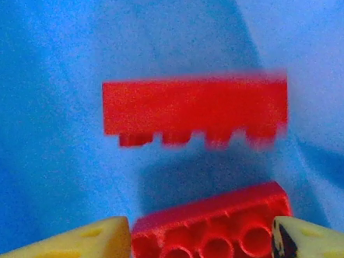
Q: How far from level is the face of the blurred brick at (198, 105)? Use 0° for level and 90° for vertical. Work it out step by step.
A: Normal (right, down, forward): [-0.09, 0.10, -0.99]
Up: [-0.10, 0.11, -0.99]
Result: 1°
